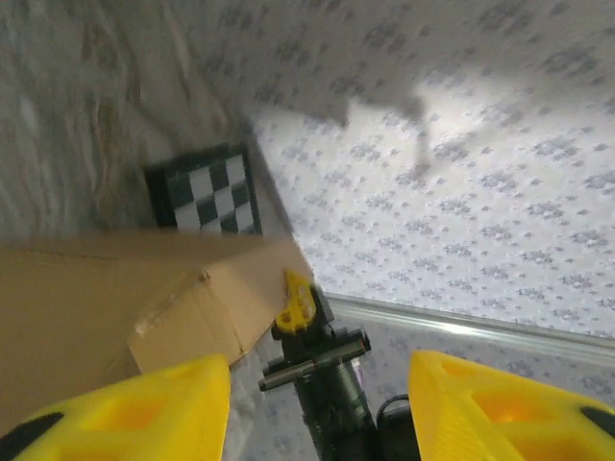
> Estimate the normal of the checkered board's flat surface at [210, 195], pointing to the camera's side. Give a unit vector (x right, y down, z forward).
[0.87, 0.08, -0.48]
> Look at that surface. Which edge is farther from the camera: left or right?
the right edge
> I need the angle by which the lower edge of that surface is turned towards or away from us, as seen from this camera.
away from us by 2 degrees
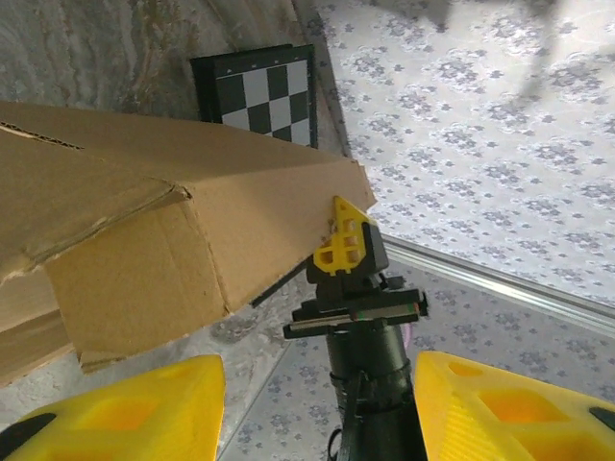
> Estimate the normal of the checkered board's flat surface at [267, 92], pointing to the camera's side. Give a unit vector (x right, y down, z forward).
[0.79, 0.29, -0.55]
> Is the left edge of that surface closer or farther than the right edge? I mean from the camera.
closer
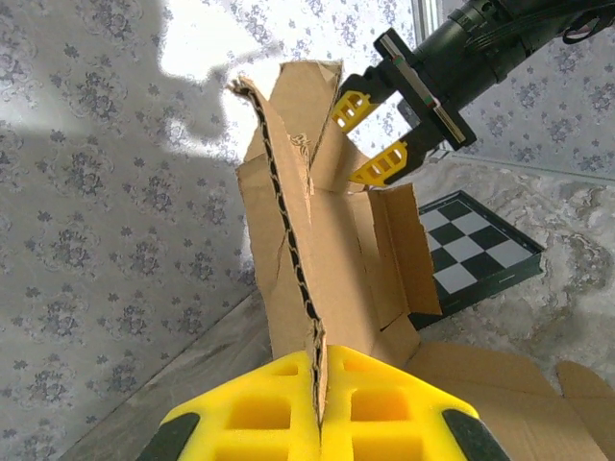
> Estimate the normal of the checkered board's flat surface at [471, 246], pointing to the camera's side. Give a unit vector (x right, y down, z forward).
[-0.28, -0.76, -0.58]
